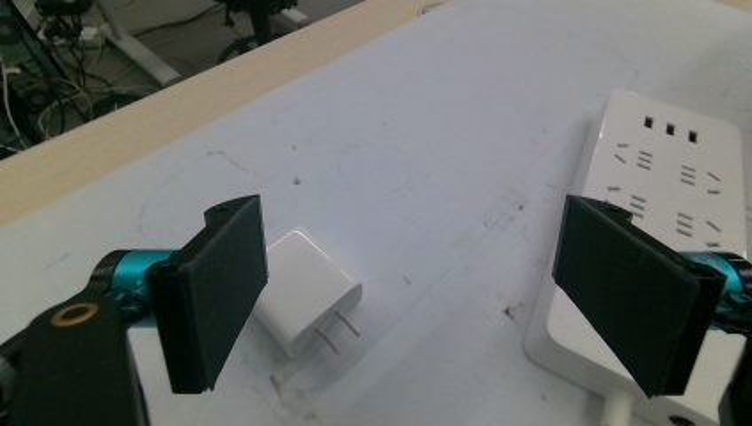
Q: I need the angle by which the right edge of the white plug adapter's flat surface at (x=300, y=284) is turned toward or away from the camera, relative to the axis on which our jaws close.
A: 5° away from the camera
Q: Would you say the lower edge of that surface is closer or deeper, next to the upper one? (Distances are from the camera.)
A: closer
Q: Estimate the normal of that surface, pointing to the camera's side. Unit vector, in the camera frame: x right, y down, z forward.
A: [0.08, -0.56, -0.82]
